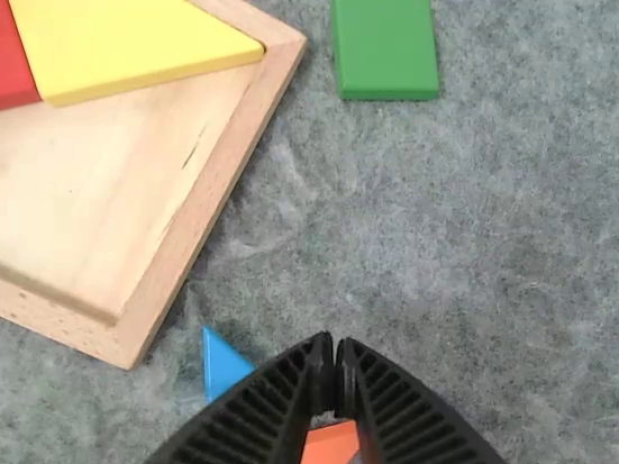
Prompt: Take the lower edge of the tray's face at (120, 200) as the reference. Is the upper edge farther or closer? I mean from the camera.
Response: Farther

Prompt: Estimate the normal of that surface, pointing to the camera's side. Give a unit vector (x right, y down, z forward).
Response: [0.07, -0.20, -0.98]

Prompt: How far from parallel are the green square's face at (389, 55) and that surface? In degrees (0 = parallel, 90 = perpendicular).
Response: 3 degrees

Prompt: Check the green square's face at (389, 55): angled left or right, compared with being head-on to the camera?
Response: Right

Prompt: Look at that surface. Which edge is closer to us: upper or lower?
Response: Lower

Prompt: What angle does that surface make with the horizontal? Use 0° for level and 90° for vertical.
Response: 1 degree

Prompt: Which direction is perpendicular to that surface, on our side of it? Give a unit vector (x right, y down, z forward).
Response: [0.11, -0.17, -0.98]

